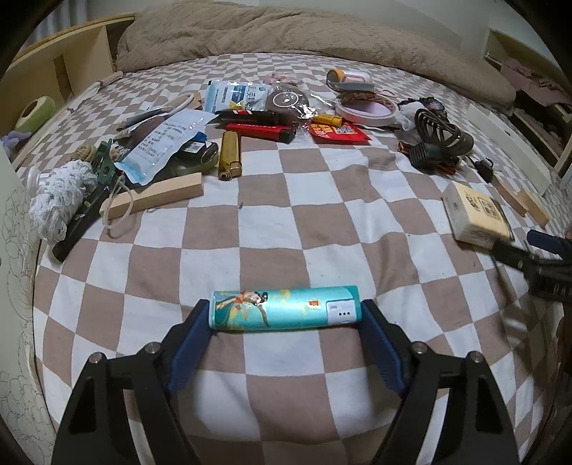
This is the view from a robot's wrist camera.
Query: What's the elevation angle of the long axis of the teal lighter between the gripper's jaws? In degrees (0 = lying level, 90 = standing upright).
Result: 1°
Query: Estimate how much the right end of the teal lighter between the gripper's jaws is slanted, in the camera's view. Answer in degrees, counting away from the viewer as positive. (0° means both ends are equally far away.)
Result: 2
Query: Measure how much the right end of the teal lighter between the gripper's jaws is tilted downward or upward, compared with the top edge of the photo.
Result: upward by 4°
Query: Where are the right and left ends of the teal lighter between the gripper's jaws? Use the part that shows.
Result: column 360, row 302 and column 208, row 312
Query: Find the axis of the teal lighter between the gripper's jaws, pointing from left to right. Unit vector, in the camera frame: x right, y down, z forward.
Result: (1.00, -0.05, 0.06)
